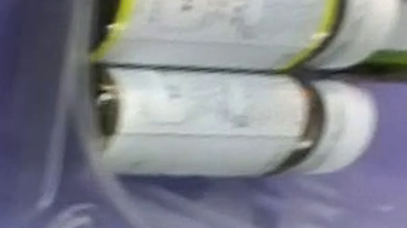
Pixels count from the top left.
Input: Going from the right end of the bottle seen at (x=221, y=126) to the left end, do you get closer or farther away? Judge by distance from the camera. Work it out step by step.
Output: Ends: left (x=82, y=123); right (x=376, y=130)
Axis, right to left (right, down, forward): [-0.68, -0.09, -0.73]
Result: closer
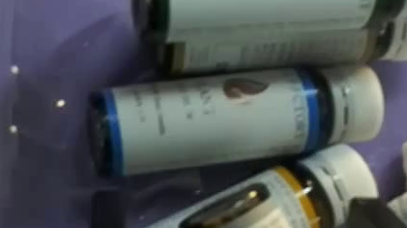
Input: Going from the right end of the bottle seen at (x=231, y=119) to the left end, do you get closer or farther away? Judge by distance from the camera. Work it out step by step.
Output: Ends: left (x=89, y=134); right (x=383, y=103)
Axis, right to left (right, down, forward): [-0.97, 0.10, -0.21]
Result: closer
